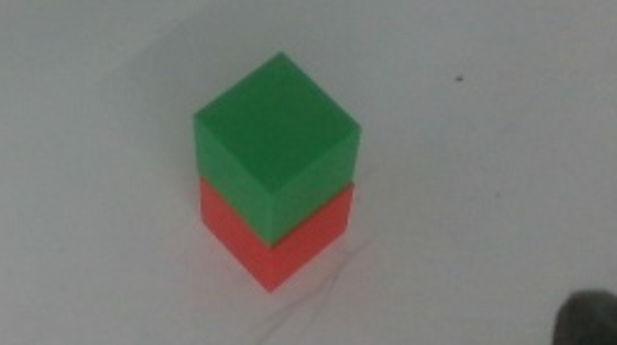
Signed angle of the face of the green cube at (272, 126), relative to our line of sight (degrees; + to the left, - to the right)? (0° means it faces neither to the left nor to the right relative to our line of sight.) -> -2
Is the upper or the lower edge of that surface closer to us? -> lower
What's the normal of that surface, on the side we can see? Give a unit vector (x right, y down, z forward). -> x=0.06, y=-0.38, z=-0.92
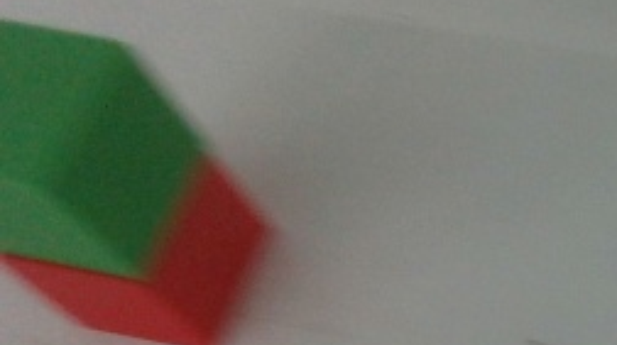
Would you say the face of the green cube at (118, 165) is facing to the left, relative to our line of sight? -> no
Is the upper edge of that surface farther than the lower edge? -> no
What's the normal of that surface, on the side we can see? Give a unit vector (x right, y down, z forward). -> x=0.81, y=0.22, z=-0.54
